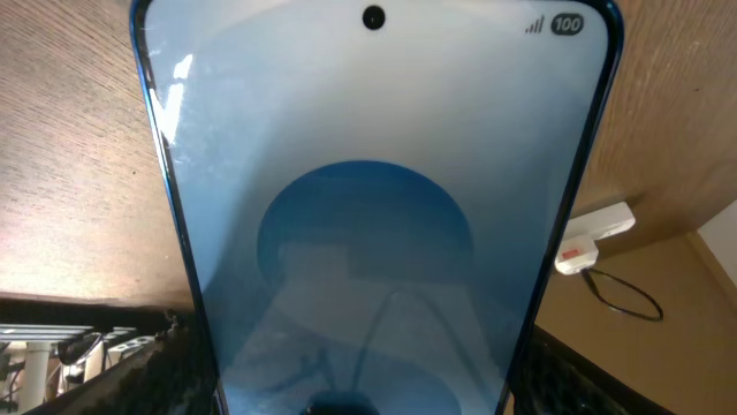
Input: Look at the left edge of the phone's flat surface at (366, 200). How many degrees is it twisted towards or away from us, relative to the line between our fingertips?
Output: 1 degree away from us
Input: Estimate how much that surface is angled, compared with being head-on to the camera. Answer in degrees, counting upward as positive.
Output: -27
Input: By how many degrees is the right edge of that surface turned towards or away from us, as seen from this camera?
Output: 2 degrees towards us
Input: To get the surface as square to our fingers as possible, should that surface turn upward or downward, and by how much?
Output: turn it 2 degrees upward
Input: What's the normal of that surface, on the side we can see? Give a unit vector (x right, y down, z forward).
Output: x=-0.02, y=0.47, z=-0.88
